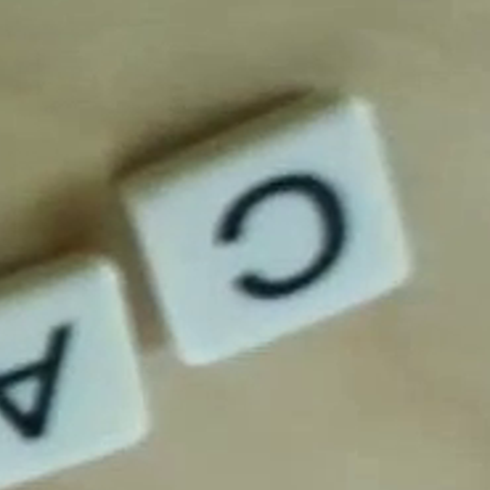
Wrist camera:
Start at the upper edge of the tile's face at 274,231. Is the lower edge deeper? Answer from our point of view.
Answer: Yes
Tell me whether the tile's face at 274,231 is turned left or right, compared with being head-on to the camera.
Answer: Right
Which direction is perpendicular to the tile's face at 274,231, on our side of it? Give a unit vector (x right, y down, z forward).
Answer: x=0.43, y=0.40, z=-0.81
